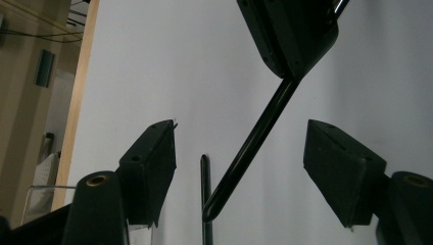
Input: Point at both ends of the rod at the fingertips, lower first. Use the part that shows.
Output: column 204, row 222 and column 292, row 78
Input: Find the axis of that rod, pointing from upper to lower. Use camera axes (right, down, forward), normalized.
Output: [-0.52, 0.85, -0.01]
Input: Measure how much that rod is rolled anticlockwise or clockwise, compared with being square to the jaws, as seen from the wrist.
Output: Clockwise by 33 degrees
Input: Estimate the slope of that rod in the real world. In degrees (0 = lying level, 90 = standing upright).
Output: 7 degrees
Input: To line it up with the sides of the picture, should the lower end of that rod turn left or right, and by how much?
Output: Turn it right by 31 degrees
